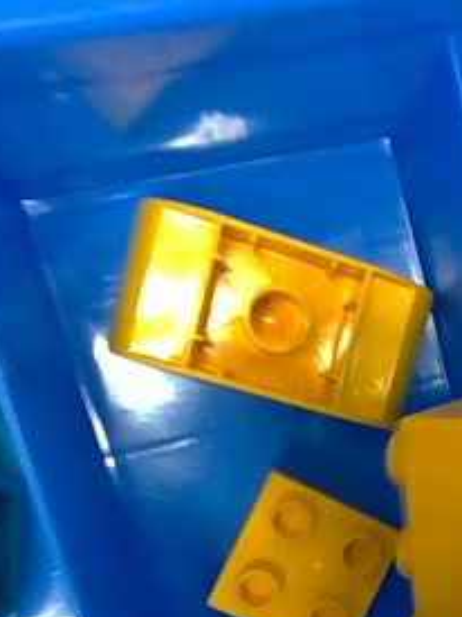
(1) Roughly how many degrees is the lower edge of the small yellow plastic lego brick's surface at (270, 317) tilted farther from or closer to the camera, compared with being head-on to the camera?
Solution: Closer to the camera by 1 degree.
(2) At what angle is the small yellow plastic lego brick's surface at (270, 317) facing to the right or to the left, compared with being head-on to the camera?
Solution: To the right by 2 degrees.
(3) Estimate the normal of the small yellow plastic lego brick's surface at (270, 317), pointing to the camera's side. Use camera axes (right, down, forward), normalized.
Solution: x=-0.01, y=-0.02, z=-1.00
